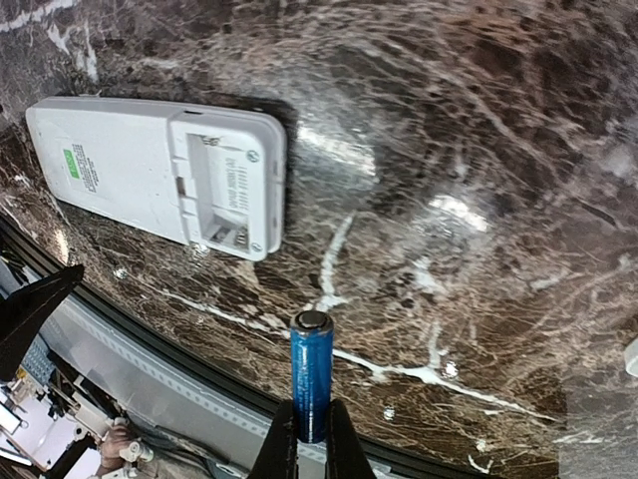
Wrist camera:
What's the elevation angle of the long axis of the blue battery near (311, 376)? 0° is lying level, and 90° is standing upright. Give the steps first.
Ends: lower (311, 442); upper (311, 310)
Axis, upper to lower (right, down, forward): [0.00, 0.96, 0.29]
Up: [-0.31, 0.60, -0.74]
Result: 21°

